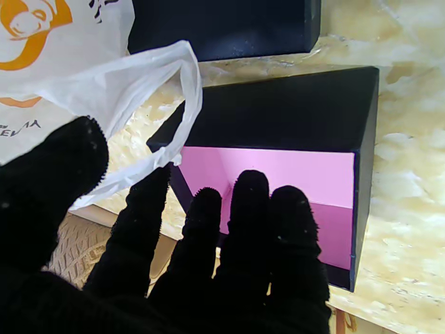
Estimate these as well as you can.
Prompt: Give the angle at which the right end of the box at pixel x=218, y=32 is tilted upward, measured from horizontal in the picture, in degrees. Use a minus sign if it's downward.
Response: -3

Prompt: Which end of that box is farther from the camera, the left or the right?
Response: Left

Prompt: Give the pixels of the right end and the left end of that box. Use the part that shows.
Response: x=317, y=37 and x=128, y=27

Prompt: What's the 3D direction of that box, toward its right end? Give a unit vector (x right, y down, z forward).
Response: (0.91, 0.30, -0.28)

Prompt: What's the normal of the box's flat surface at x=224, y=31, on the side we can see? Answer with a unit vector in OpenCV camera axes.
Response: (-0.41, 0.65, -0.64)

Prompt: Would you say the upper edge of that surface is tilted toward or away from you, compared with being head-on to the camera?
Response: Toward

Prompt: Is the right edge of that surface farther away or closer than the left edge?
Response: Closer

